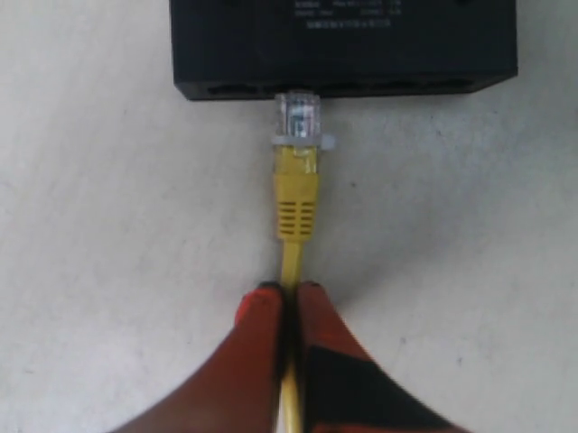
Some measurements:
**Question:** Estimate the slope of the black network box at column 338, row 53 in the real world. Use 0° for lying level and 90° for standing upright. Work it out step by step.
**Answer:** Ends: right column 520, row 51; left column 172, row 53
Axis, left to right (right, down, forward): [1.00, -0.02, 0.03]
Up: [0.08, 0.08, -0.99]
Result: 3 deg

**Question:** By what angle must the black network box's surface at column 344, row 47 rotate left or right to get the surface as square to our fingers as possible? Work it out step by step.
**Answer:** Normal (right, down, forward): [0.03, 0.09, -0.99]
Fingers: [0.00, -0.39, 0.92]
Result: turn it left by 2 deg

